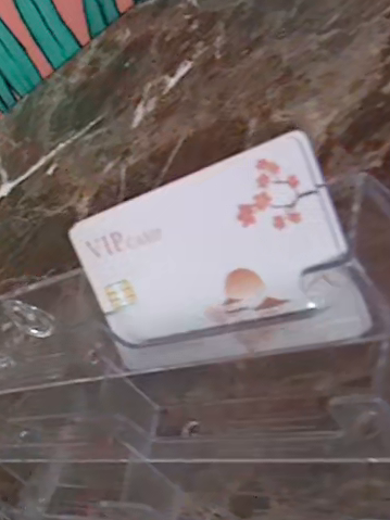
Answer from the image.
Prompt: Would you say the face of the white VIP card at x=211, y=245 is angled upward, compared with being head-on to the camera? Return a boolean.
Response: False

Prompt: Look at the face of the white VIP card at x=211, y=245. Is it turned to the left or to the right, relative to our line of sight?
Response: Left.

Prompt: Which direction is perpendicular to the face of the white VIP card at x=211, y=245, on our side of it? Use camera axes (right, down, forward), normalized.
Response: [-0.53, 0.40, -0.75]

